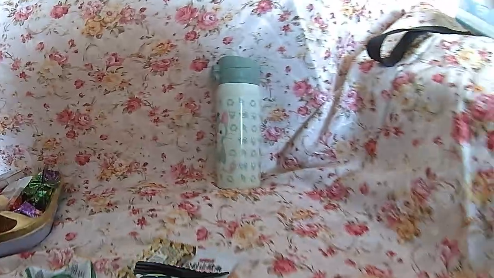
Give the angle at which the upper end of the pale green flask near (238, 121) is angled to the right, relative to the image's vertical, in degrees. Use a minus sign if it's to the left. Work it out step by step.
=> Ends: upper (235, 55); lower (239, 189)
Result: -1
